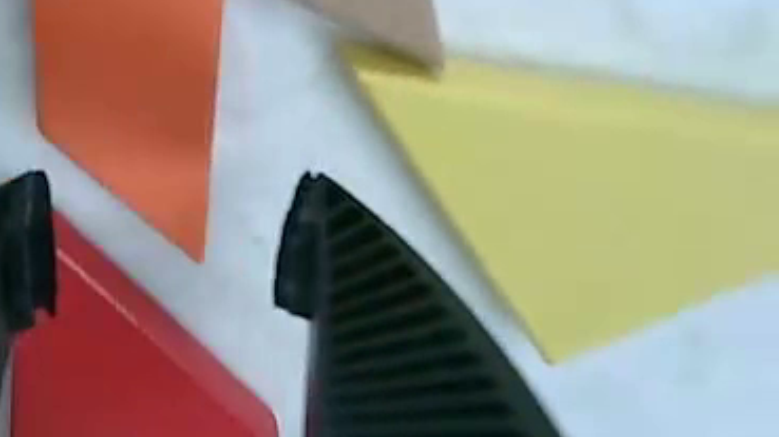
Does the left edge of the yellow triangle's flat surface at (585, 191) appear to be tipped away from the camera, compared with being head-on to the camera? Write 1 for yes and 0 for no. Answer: 0
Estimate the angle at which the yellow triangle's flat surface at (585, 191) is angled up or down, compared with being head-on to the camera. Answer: down by 39 deg
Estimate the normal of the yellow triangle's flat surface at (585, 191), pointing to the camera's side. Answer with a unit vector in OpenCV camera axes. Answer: (0.17, 0.63, -0.76)
